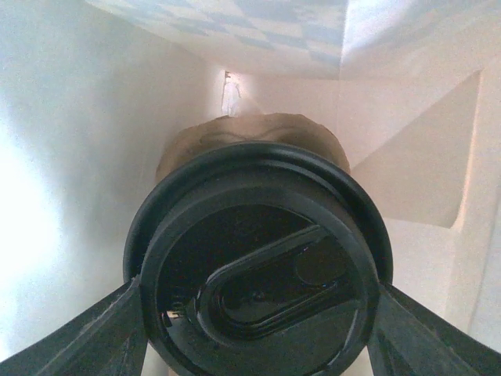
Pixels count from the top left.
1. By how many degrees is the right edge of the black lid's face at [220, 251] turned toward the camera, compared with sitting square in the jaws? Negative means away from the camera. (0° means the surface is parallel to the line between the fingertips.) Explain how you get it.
Normal (right, down, forward): x=-0.02, y=0.12, z=-0.99
Line between the fingertips: x=1.00, y=-0.01, z=-0.01
Result: 0
